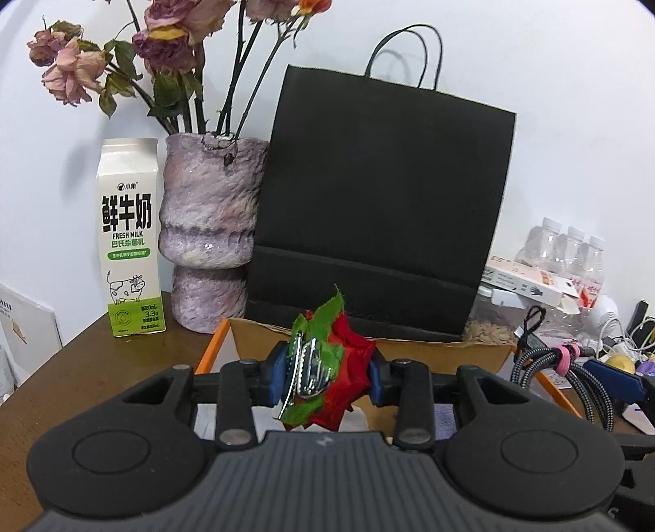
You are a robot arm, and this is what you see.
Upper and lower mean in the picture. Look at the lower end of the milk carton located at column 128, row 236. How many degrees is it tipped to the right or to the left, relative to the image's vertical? 2° right
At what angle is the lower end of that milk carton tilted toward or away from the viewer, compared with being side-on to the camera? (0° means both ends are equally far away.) 14° away
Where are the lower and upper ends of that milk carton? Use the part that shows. column 138, row 335 and column 132, row 138
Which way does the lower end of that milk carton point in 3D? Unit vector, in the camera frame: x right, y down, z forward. [-0.13, 0.95, 0.29]
